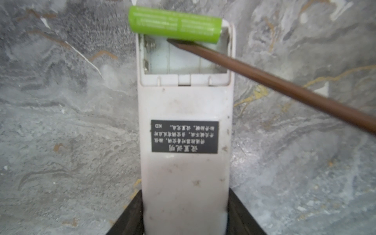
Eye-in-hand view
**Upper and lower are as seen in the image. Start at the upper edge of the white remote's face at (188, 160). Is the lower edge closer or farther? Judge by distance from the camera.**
Farther.

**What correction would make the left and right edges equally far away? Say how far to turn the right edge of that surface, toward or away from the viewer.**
Turn it 1 degree away from the viewer.

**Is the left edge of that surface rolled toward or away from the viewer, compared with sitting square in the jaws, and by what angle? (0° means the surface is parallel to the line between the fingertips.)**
3 degrees away from the viewer.

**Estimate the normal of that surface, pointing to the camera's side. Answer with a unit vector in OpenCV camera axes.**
(-0.01, 0.09, -1.00)

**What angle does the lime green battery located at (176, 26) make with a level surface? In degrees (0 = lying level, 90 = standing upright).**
4 degrees.

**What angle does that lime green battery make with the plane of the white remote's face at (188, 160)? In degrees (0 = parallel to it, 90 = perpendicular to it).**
3 degrees.

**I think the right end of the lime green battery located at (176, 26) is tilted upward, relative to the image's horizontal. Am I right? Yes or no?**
No.

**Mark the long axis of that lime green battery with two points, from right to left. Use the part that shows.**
(220, 35) and (128, 17)

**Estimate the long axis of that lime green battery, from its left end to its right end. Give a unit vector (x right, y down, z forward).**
(0.99, 0.15, 0.06)

